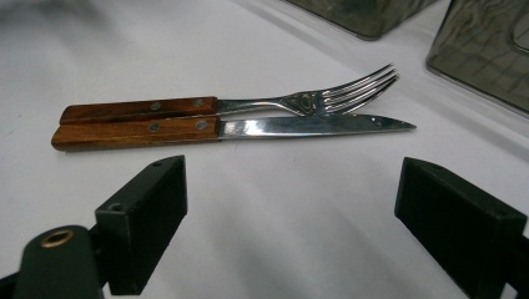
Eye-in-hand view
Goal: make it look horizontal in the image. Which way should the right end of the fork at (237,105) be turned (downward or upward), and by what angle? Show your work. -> Ends: right (398,97); left (58,115)
Result: Turn it downward by 3 degrees
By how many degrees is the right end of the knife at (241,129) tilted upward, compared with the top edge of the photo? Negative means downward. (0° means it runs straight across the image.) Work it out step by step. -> Ends: right (414,121); left (51,138)
Result: 3
